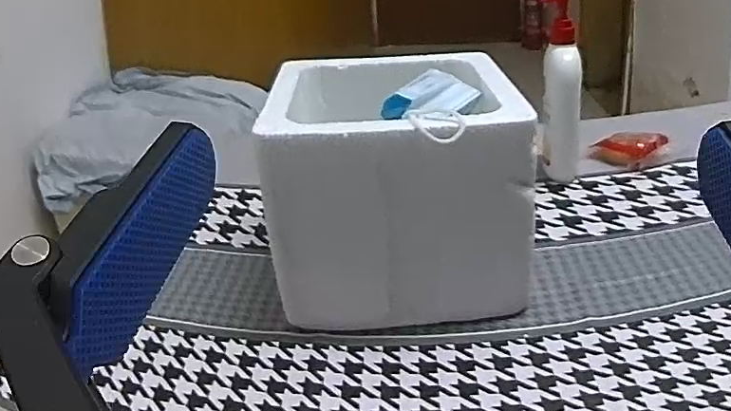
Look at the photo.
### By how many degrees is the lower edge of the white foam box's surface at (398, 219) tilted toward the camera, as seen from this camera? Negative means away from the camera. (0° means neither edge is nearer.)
-31

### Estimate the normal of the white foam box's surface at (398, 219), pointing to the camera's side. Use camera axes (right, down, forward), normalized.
[-0.02, 0.49, -0.87]

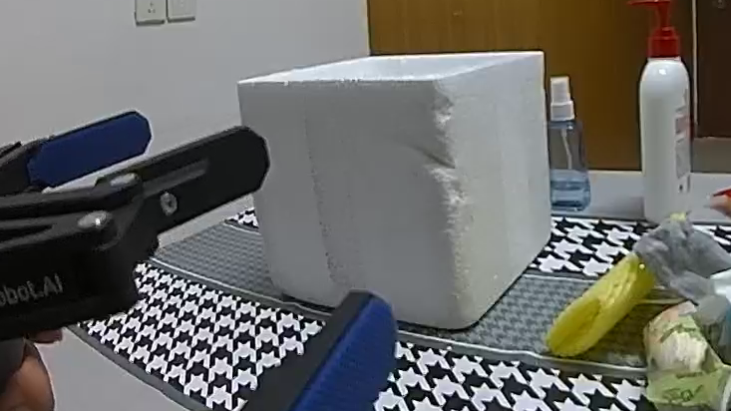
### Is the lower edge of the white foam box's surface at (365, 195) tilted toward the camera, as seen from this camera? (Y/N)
N

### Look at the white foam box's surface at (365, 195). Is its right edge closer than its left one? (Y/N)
Y

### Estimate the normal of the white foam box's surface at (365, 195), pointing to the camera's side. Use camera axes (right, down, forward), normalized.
[-0.56, 0.32, -0.76]

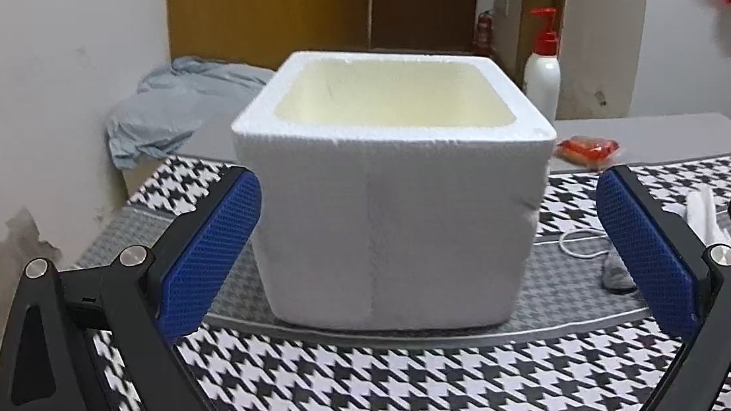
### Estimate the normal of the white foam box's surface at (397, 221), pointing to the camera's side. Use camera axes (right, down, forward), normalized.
[-0.03, 0.58, -0.81]

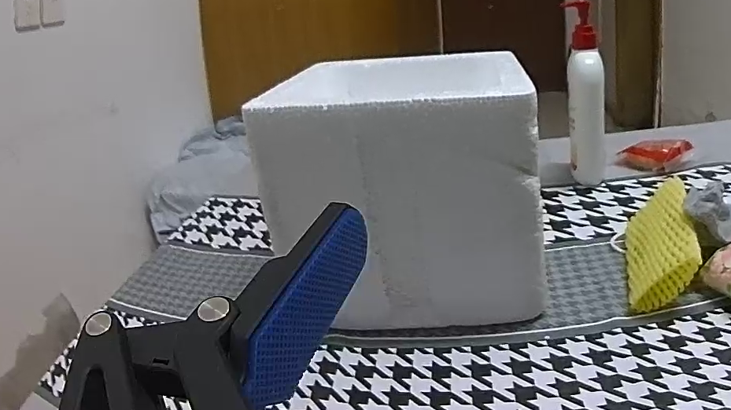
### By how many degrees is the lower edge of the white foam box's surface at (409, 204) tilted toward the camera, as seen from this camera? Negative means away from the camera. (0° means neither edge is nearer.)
-26

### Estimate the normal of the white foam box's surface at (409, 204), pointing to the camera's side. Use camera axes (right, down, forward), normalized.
[-0.17, 0.43, -0.89]

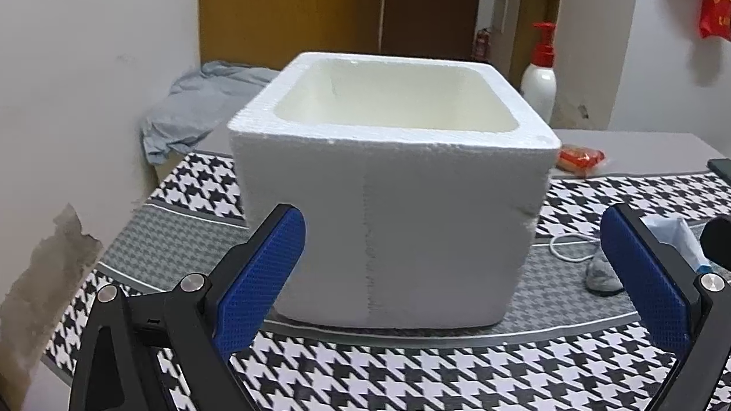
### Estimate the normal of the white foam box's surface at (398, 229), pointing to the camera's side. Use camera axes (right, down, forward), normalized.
[-0.06, 0.61, -0.79]

